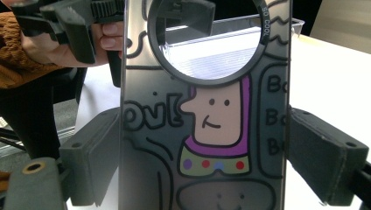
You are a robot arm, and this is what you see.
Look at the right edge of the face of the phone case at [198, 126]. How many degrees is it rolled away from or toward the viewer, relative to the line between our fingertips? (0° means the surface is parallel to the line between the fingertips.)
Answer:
Toward the viewer by 3 degrees
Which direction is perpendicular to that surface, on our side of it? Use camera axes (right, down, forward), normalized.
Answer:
(-0.04, 0.03, -1.00)
